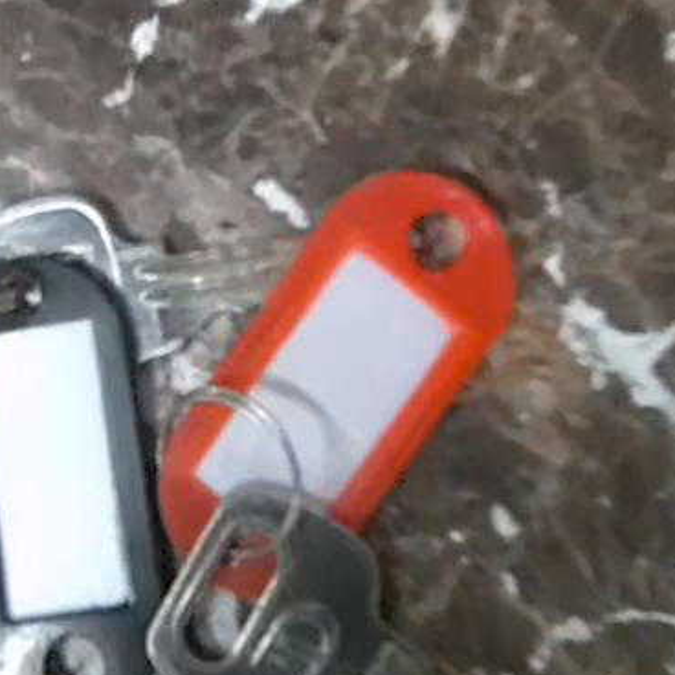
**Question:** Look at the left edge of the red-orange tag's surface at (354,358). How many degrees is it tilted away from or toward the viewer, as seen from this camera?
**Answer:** 2 degrees away from the viewer.

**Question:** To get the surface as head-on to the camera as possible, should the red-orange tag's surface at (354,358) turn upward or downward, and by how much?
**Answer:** Turn it 6 degrees upward.

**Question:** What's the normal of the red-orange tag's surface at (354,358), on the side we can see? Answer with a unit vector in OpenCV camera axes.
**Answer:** (-0.05, 0.10, -0.99)

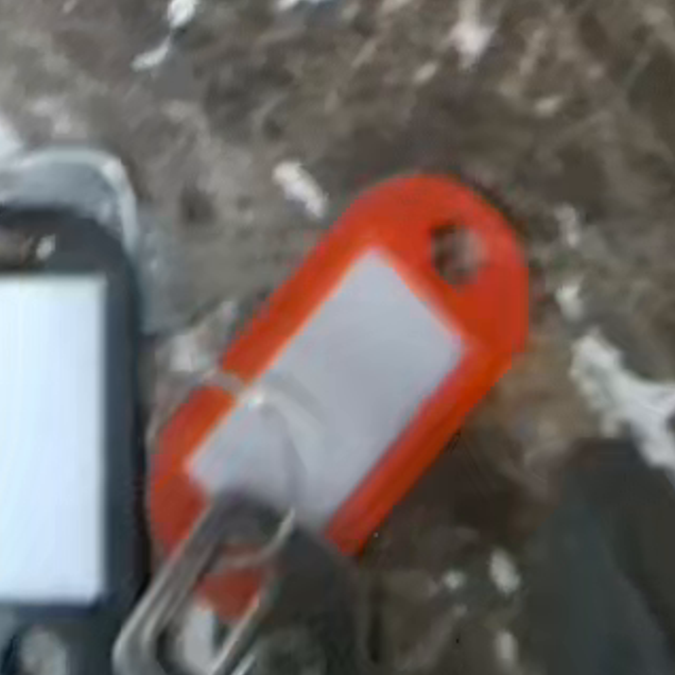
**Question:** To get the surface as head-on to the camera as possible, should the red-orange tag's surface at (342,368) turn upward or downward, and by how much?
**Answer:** Turn it 5 degrees upward.

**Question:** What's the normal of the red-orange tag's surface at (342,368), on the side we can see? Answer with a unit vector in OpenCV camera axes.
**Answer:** (0.00, 0.08, -1.00)

